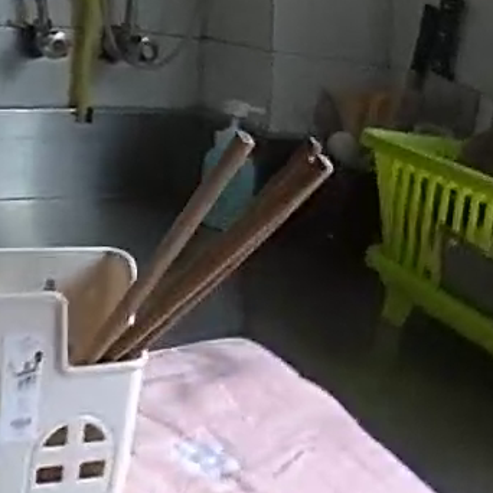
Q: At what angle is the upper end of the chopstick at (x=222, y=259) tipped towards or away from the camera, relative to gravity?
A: 0 deg
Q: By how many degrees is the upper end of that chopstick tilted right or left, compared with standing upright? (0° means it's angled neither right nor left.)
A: right by 37 deg
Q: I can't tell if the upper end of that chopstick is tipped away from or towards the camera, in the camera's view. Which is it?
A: towards
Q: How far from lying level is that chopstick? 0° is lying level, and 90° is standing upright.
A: 53 deg
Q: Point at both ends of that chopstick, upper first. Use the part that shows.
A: (x=324, y=154) and (x=116, y=363)
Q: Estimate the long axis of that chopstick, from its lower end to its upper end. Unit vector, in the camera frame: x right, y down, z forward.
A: x=0.71, y=-0.67, z=-0.19
